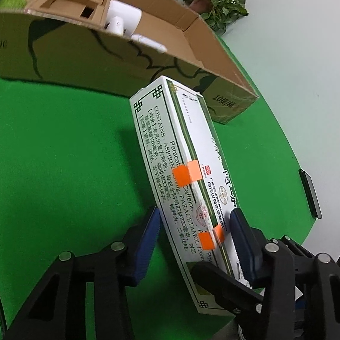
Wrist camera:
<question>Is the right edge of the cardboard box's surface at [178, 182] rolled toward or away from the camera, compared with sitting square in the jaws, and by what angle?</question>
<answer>Toward by 31 deg</answer>
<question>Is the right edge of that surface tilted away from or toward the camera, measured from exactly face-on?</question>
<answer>Toward</answer>
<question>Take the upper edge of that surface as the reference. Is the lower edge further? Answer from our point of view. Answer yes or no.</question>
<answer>Yes</answer>
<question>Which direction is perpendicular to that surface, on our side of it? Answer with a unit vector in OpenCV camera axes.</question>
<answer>x=-0.62, y=0.09, z=-0.78</answer>
